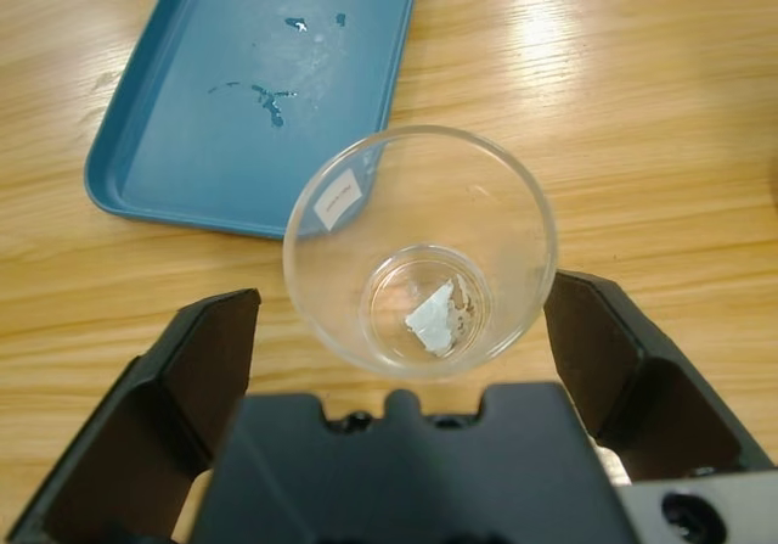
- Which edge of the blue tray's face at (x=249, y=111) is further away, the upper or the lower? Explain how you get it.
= Normal (right, down, forward): x=-0.13, y=-0.33, z=-0.94
Result: Upper
